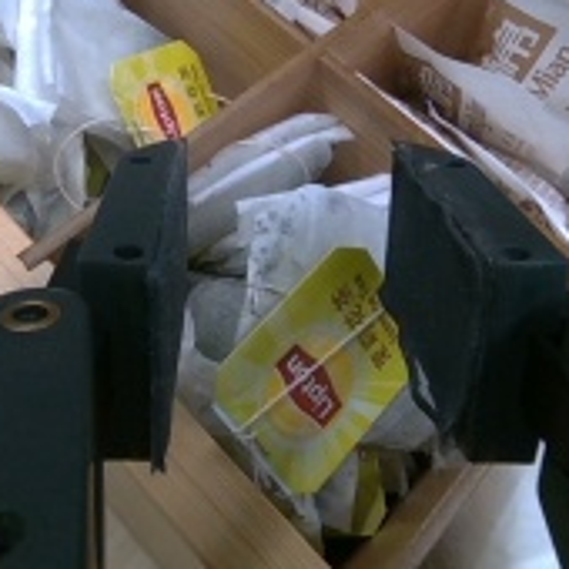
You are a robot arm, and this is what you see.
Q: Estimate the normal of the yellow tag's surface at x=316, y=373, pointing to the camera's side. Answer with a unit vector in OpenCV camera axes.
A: [0.54, 0.21, -0.81]
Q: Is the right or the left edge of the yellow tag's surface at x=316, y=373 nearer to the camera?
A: left
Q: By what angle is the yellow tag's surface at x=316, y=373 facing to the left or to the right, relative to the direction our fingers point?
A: right by 29 degrees
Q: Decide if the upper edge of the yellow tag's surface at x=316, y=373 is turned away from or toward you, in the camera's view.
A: toward
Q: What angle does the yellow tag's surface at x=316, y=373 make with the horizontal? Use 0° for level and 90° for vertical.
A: 42 degrees
